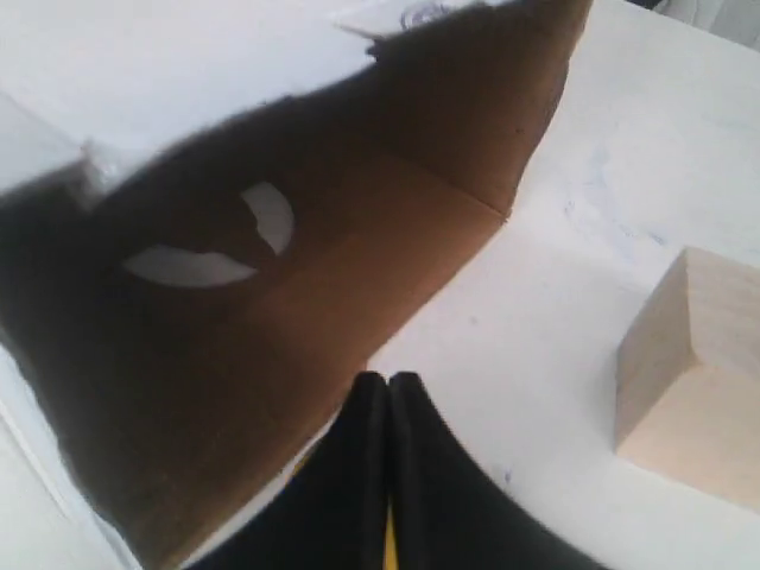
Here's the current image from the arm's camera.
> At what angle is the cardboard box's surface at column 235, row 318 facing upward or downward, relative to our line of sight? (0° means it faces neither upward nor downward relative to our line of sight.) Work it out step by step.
Normal (right, down, forward): x=0.13, y=-0.70, z=-0.70
Result: Up by 41 degrees.
